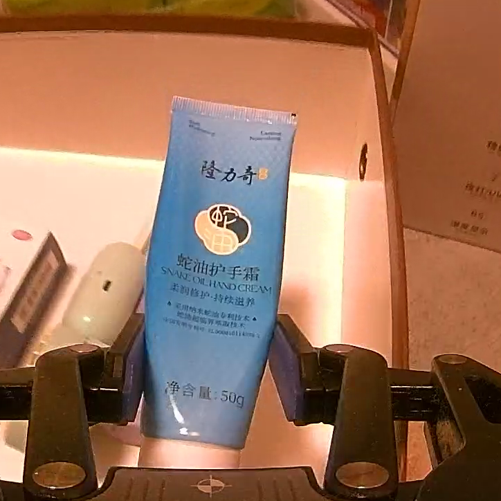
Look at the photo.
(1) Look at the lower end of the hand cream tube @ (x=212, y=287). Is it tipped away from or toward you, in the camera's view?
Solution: Toward
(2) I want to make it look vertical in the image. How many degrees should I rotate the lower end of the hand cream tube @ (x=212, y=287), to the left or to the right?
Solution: Turn it right by 4°
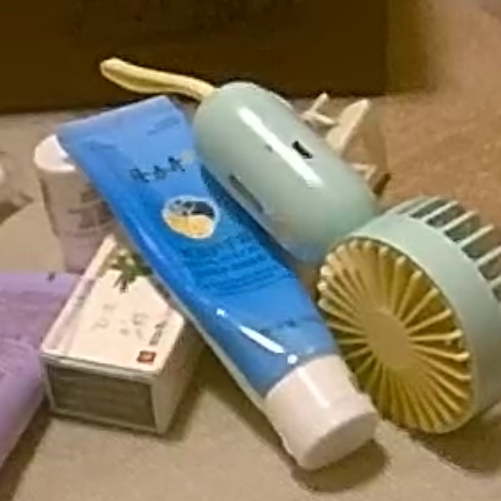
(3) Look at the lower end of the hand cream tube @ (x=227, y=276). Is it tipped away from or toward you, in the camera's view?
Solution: Toward
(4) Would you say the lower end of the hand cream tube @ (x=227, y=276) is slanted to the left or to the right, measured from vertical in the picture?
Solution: Right
